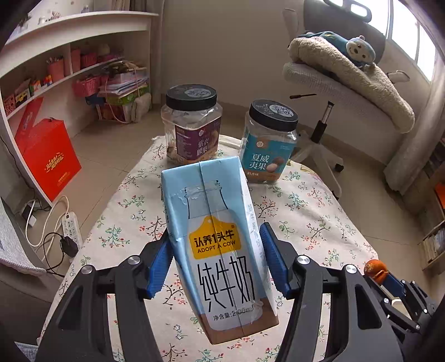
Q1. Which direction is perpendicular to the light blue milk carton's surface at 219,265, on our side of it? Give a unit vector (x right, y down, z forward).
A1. [0.06, -0.32, -0.95]

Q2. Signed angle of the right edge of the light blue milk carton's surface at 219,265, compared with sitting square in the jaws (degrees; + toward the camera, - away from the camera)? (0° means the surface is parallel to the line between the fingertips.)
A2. -1

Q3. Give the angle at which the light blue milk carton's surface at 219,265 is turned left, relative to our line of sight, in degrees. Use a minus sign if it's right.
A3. -2

